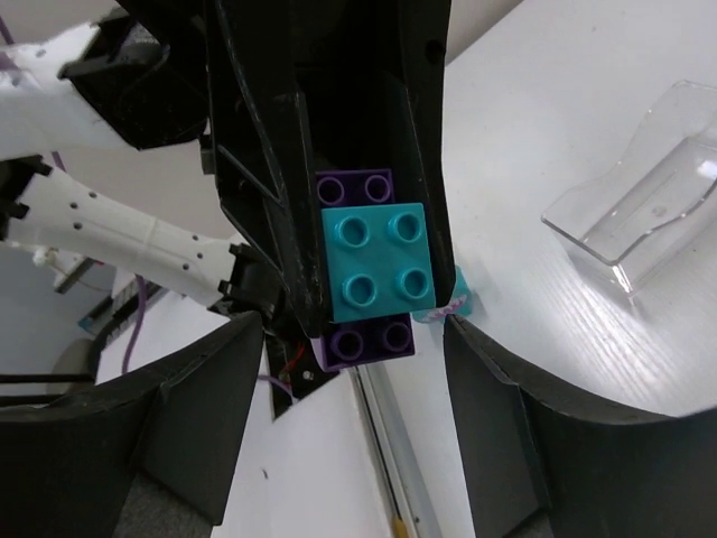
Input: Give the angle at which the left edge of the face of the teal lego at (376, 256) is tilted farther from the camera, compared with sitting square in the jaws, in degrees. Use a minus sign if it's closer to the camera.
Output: -17
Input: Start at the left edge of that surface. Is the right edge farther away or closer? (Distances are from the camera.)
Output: farther away
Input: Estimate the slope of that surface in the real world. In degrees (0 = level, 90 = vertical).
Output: 59°
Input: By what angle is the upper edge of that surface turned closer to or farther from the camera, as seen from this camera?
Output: 7° farther from the camera
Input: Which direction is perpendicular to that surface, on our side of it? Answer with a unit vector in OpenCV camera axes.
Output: [0.26, -0.09, -0.96]
